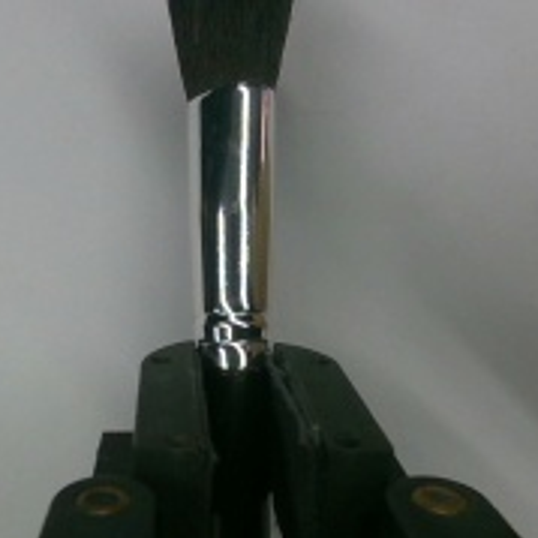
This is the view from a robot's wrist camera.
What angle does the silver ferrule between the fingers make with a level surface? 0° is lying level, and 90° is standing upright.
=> 6°
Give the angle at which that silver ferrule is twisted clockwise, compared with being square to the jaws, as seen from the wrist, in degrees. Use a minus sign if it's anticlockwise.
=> -1
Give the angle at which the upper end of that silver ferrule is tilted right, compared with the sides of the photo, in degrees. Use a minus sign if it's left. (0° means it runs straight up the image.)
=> -1
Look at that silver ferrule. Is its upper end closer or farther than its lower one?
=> Farther
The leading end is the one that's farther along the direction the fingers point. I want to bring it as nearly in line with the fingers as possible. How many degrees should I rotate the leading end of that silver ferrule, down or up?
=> Turn it down by 73°
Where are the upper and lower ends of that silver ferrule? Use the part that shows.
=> (230, 86) and (235, 368)
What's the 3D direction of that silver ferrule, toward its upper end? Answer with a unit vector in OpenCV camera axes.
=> [-0.02, -0.99, 0.12]
